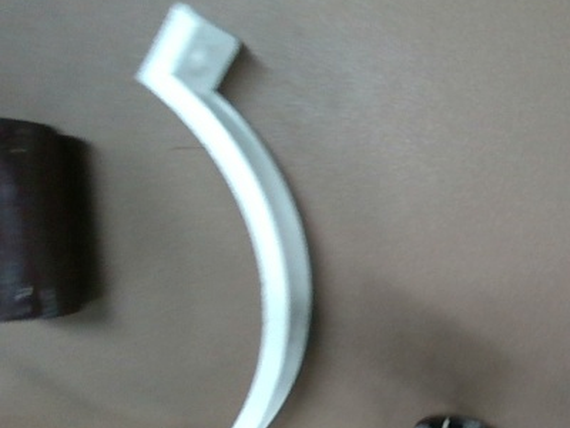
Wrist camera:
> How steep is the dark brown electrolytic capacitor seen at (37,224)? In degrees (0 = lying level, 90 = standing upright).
2°
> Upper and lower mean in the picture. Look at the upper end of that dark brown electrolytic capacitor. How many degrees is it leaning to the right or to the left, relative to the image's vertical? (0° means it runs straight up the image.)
3° to the left
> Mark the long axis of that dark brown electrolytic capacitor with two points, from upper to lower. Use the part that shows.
(32,123) and (41,319)
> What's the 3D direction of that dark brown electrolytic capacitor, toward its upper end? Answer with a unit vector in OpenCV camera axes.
x=0.06, y=-1.00, z=0.03
